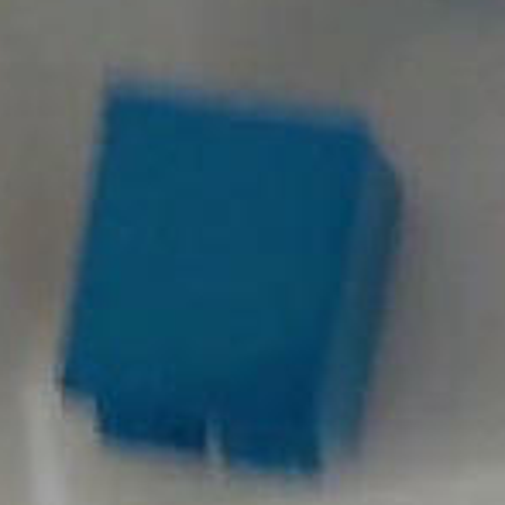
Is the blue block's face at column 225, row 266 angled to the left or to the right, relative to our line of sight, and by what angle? 14° to the left
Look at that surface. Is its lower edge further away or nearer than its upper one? nearer
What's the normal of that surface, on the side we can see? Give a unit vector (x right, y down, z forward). x=-0.21, y=-0.16, z=-0.96
